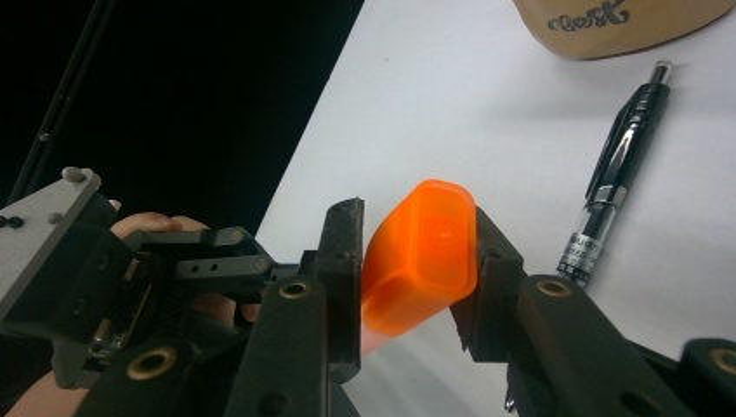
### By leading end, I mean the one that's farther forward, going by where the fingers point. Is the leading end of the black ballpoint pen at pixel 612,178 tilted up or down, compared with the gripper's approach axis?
up

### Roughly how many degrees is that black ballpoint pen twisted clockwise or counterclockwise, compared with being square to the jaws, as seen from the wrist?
25 degrees clockwise

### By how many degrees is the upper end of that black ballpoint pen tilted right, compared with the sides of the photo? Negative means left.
23

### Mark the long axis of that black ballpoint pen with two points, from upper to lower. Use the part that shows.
663,60 and 569,281

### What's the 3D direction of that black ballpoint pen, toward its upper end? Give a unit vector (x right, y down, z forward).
(0.41, -0.91, 0.02)

